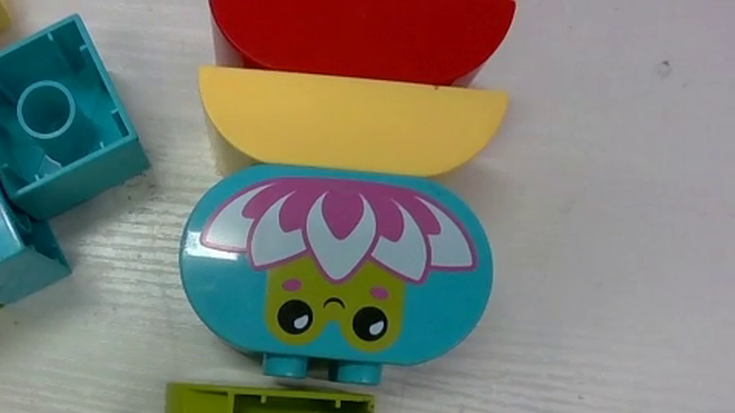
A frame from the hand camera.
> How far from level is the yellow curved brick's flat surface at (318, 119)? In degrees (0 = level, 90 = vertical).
0°.
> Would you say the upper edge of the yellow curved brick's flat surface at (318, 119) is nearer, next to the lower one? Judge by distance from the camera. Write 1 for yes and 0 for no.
0
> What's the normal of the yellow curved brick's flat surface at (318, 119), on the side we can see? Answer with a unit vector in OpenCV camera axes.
(0.17, -0.27, -0.95)
